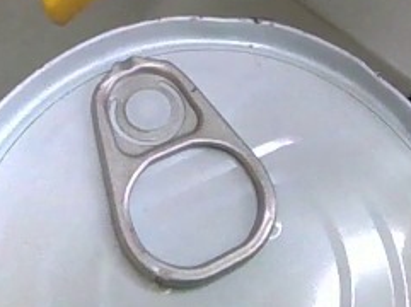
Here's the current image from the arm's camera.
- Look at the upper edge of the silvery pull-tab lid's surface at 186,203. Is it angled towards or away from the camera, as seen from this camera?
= Away from the camera
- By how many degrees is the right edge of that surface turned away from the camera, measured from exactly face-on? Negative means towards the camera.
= 5
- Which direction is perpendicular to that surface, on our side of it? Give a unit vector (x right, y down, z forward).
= x=0.10, y=-0.31, z=-0.95
